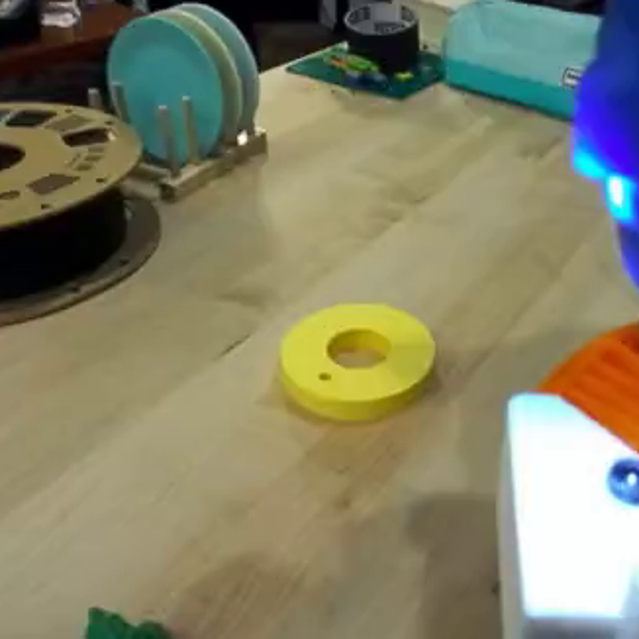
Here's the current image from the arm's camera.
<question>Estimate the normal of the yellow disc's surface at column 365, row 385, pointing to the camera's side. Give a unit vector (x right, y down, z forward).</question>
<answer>(-0.06, -0.79, -0.61)</answer>
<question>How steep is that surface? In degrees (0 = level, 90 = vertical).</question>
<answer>0°</answer>
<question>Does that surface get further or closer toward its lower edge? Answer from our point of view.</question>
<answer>Closer</answer>
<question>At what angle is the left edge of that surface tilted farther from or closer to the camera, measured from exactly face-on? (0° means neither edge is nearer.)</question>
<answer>Farther from the camera by 2°</answer>
